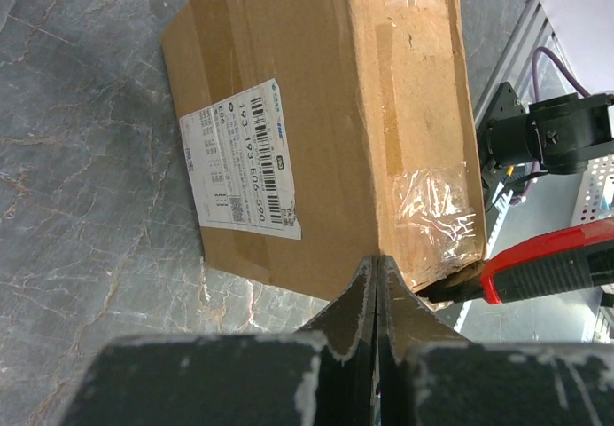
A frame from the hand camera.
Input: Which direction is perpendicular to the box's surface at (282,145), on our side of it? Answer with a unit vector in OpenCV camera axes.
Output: (-0.81, 0.20, -0.55)
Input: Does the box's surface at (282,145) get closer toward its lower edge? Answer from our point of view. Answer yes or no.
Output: no
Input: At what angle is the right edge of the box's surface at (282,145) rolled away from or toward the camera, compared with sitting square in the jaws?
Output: 44 degrees toward
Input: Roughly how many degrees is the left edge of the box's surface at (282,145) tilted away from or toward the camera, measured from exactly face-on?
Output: 58 degrees away
